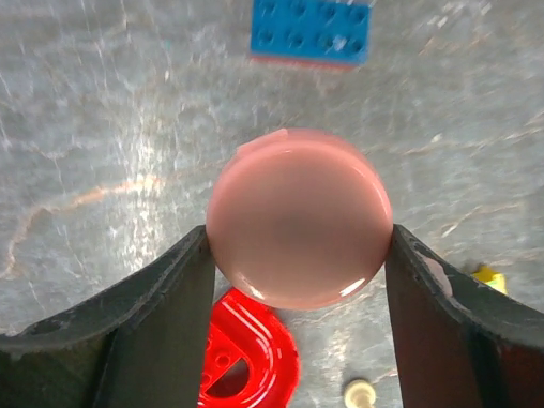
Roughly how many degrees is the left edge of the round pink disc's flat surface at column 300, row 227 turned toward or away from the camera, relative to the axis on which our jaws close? 2 degrees toward the camera
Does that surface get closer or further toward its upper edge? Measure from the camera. Closer
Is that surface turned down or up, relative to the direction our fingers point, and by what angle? 36 degrees up
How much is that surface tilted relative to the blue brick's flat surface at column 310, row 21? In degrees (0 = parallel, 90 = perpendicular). 10 degrees
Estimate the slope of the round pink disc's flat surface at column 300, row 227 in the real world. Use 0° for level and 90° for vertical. 10 degrees
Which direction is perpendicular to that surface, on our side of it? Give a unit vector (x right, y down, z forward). [-0.03, 0.30, -0.95]
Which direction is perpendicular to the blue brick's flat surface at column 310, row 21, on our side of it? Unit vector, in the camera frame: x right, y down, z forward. [0.06, 0.16, -0.98]
